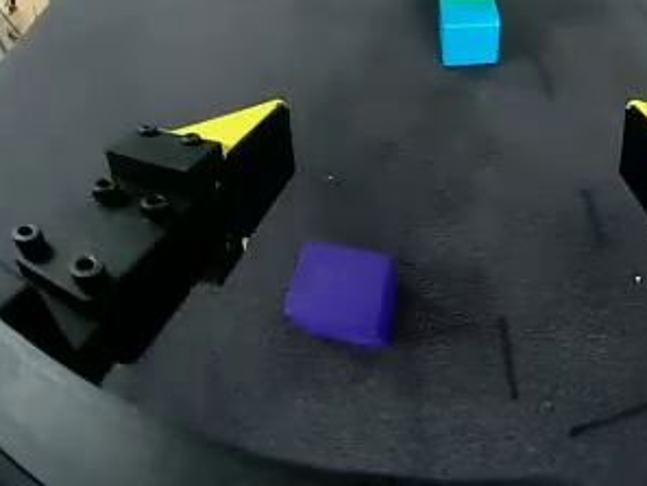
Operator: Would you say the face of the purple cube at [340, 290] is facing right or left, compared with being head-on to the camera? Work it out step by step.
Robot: Normal (right, down, forward): (-0.19, -0.37, -0.91)
Result: Left
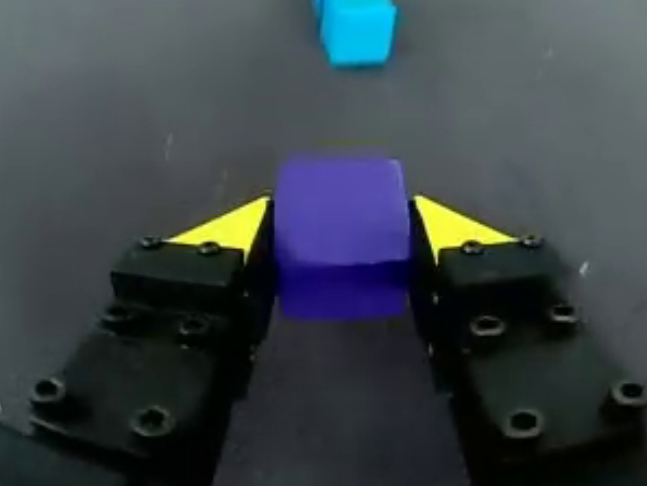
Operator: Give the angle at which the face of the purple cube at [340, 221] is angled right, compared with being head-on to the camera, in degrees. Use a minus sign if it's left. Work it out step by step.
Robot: Normal (right, down, forward): (0.04, -0.41, -0.91)
Result: 4
